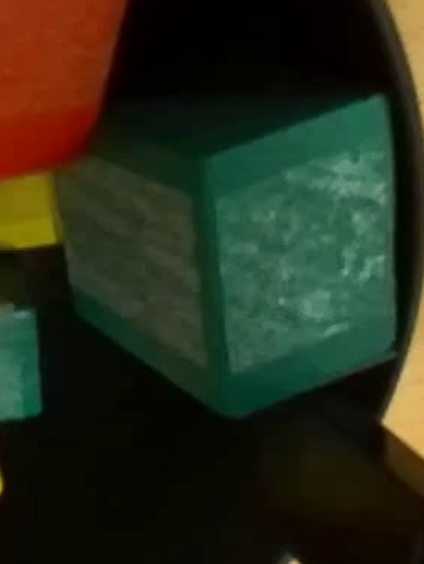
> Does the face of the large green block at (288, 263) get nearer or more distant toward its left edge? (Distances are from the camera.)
nearer
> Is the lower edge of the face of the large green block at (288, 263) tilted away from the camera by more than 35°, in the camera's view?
no
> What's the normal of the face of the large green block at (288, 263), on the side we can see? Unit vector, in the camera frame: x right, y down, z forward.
(0.46, 0.32, -0.83)
